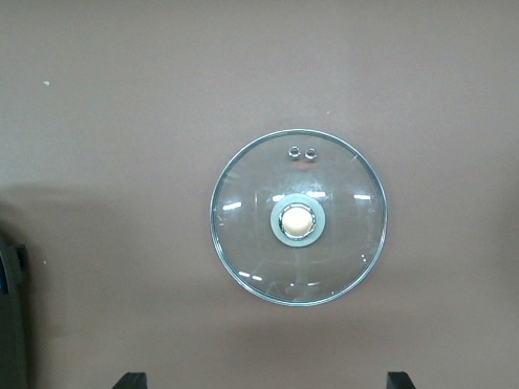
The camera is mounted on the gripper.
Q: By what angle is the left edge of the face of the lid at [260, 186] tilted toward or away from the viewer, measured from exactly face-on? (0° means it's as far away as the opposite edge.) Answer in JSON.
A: {"direction": "away", "degrees": 6}
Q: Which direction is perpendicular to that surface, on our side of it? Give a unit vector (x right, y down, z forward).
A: x=-0.11, y=0.01, z=-0.99
